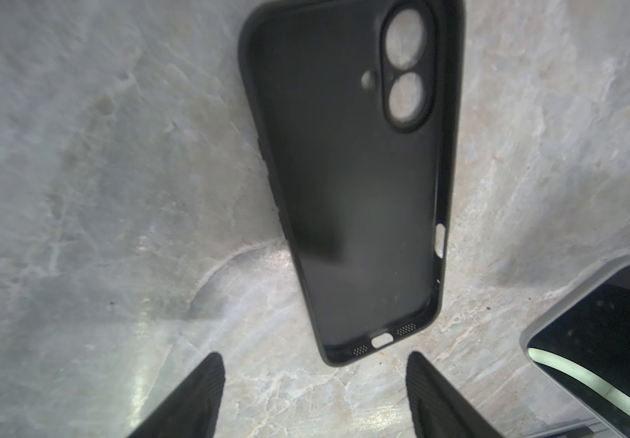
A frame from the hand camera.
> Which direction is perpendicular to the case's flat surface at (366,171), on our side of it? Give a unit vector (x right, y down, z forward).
[0.29, 0.38, -0.88]
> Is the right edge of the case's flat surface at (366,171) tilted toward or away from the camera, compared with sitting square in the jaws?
Away from the camera
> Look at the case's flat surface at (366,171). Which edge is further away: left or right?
The right edge
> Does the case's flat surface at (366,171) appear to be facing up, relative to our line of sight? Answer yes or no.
No
